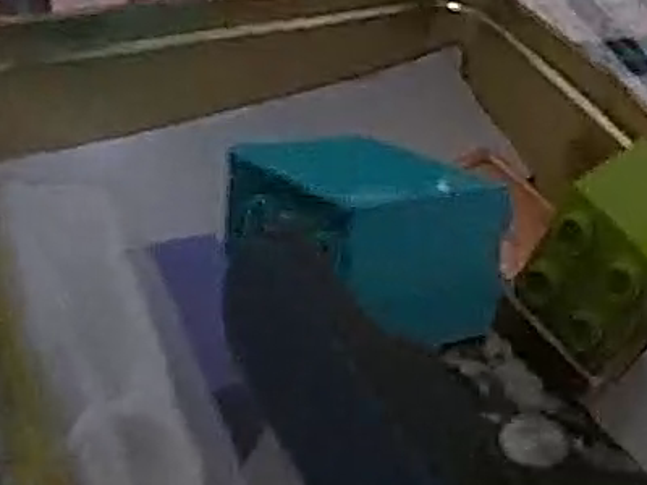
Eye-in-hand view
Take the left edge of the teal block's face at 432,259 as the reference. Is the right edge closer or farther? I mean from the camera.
farther

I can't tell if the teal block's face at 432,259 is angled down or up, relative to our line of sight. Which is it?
down

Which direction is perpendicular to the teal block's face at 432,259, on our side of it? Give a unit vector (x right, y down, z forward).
x=0.51, y=0.27, z=-0.82

